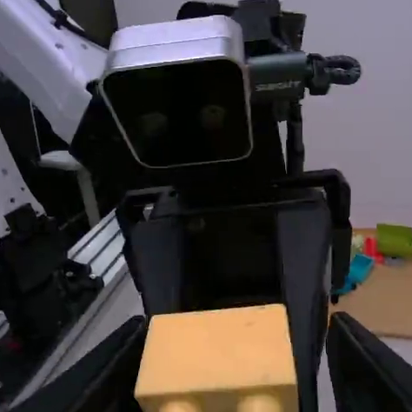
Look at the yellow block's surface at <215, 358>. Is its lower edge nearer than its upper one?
Yes.
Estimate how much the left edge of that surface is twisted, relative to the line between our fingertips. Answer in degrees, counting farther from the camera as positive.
6
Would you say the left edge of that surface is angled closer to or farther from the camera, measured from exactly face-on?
Farther from the camera.
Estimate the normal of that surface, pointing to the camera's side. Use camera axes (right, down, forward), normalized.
x=-0.17, y=-0.79, z=-0.59
